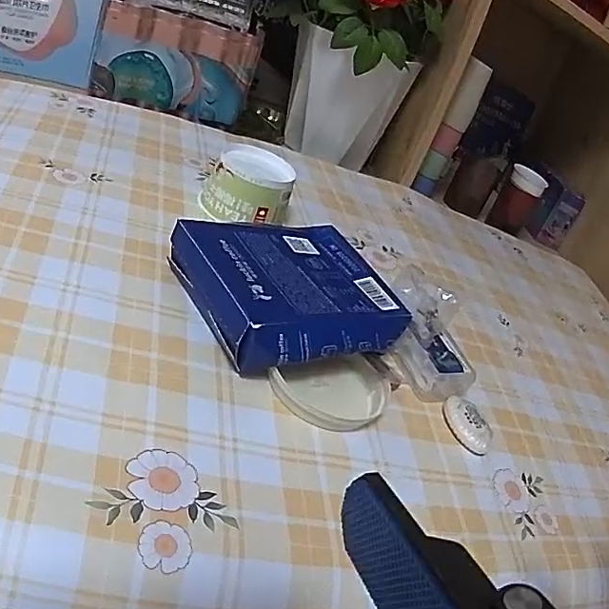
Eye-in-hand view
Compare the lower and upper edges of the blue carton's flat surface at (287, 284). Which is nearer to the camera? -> The lower edge
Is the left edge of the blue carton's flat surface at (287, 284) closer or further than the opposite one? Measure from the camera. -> Closer
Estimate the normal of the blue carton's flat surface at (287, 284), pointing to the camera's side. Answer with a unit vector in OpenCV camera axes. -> (0.43, -0.78, -0.46)
